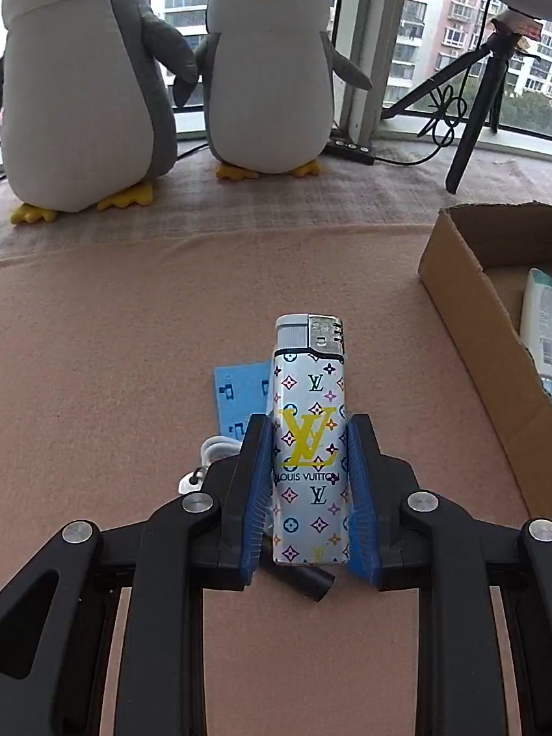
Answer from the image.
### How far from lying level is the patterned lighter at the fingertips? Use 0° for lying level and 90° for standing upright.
10 degrees

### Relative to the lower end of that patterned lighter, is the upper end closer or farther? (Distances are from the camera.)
Farther

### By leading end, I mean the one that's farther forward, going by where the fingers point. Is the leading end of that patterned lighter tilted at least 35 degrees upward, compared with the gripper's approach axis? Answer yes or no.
Yes

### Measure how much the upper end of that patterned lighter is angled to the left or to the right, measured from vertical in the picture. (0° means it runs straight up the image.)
1 degree left

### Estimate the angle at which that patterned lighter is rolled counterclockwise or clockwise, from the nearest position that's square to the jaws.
2 degrees CCW

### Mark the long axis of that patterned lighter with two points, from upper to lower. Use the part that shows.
[305, 314] and [311, 564]

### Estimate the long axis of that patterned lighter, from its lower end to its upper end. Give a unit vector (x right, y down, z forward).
(0.01, -0.94, 0.35)

